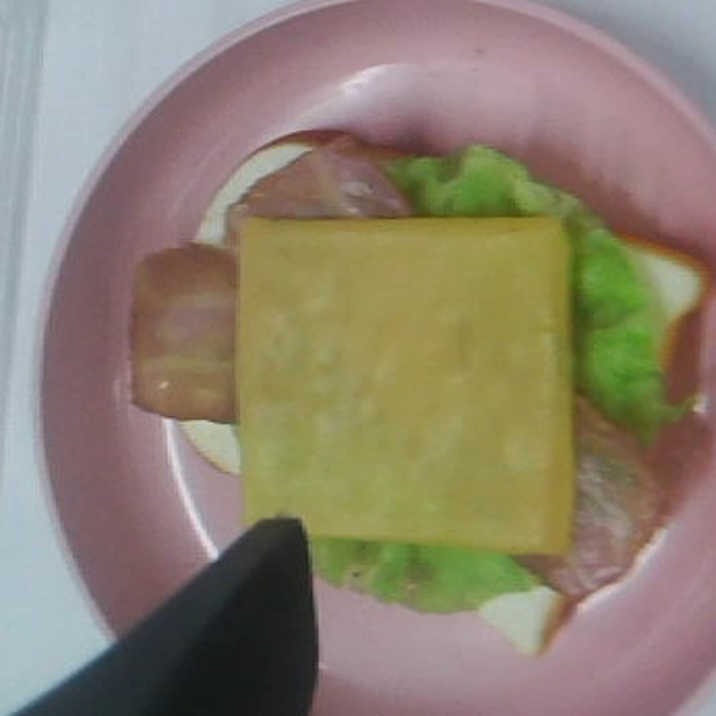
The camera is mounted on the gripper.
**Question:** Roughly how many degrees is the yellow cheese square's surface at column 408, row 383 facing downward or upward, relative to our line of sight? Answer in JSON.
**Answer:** {"direction": "down", "degrees": 12}

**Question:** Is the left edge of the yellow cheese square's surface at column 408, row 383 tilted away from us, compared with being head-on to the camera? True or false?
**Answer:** True.

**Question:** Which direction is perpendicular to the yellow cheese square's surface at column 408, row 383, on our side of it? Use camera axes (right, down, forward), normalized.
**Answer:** (-0.45, 0.16, -0.88)

